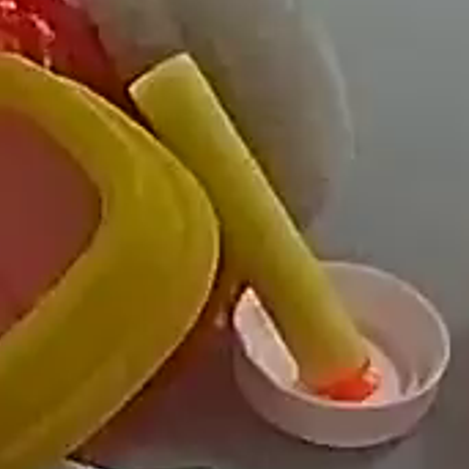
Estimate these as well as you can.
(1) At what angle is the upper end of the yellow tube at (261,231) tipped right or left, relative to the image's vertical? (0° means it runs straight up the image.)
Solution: 30 degrees left.
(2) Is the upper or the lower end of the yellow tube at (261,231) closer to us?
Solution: The upper end.
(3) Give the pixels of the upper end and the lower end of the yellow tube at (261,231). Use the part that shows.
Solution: (160,64) and (358,400)
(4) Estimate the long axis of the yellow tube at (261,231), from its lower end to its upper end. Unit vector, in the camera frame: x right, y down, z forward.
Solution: x=-0.50, y=-0.83, z=-0.27
